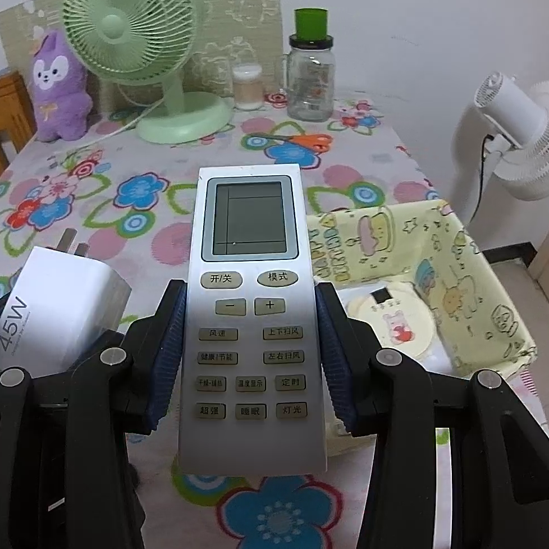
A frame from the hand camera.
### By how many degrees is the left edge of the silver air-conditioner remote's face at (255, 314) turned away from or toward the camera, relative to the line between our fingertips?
5 deg away

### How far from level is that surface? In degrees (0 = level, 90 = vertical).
12 deg

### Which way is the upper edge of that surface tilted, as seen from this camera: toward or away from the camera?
away

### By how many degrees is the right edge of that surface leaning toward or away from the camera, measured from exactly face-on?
4 deg toward

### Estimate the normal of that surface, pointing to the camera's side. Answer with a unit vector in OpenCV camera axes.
x=-0.02, y=-0.43, z=-0.90

